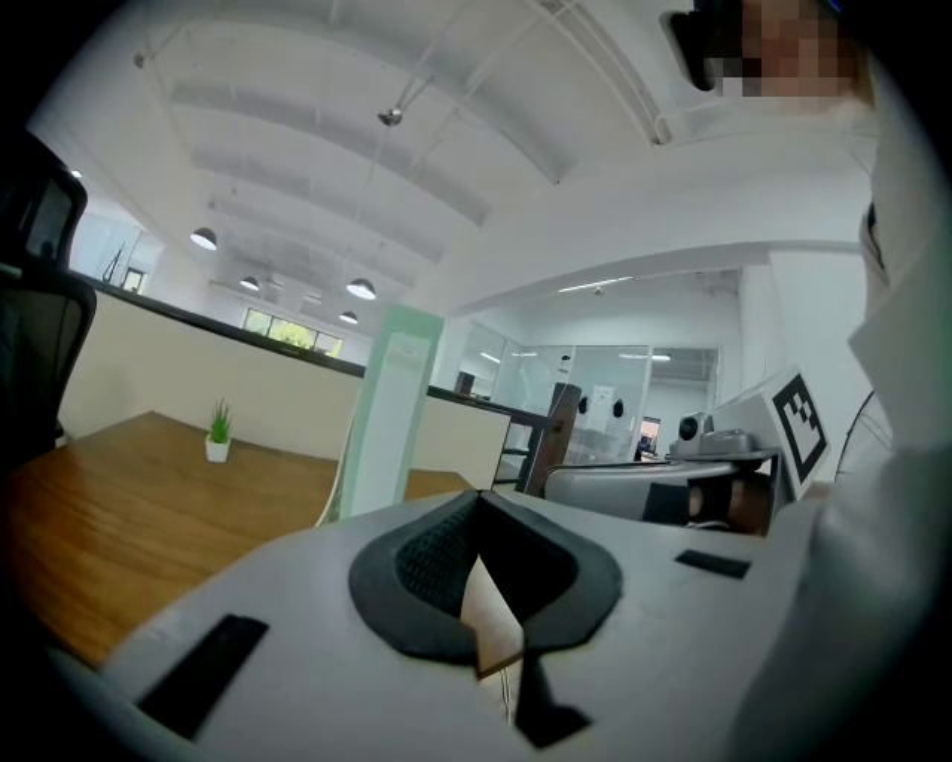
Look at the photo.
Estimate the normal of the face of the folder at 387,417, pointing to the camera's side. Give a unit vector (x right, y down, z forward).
[0.26, -0.08, -0.96]
